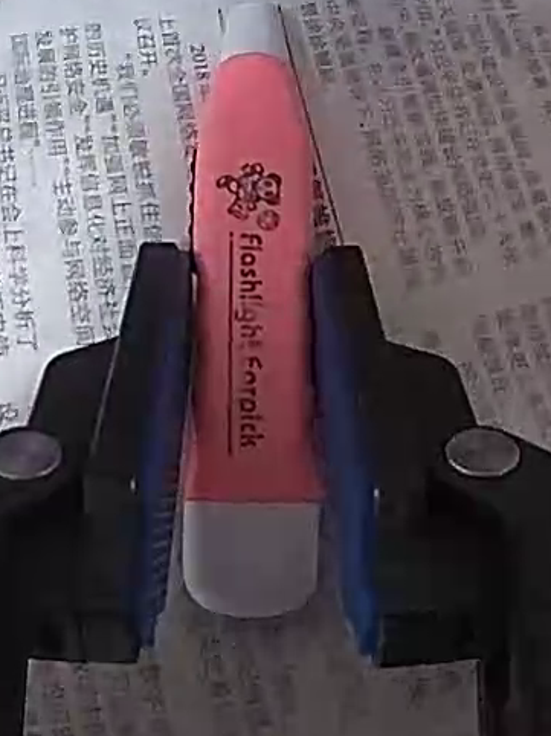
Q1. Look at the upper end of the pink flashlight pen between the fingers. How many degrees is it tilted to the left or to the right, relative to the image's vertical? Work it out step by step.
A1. Ends: upper (258, 5); lower (249, 617)
Result: 1 deg to the right

